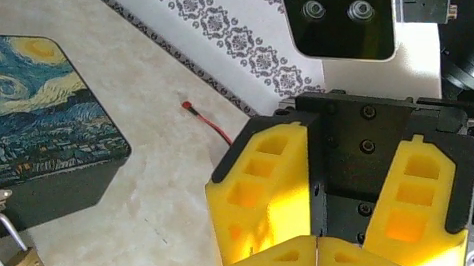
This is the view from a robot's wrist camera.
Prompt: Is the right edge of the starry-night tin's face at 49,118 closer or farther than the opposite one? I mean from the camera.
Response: farther

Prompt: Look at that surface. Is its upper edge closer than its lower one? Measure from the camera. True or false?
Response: false

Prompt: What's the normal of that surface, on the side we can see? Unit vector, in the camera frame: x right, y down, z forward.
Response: x=0.50, y=-0.66, z=-0.57

